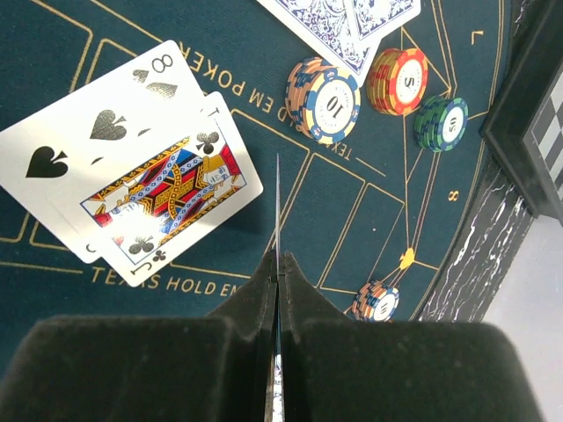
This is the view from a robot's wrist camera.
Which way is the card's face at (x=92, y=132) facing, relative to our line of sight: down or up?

Down

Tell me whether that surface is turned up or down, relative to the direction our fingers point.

Up

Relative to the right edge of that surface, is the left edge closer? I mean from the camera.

Yes

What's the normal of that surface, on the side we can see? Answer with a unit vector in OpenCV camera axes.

[0.58, 0.33, -0.74]

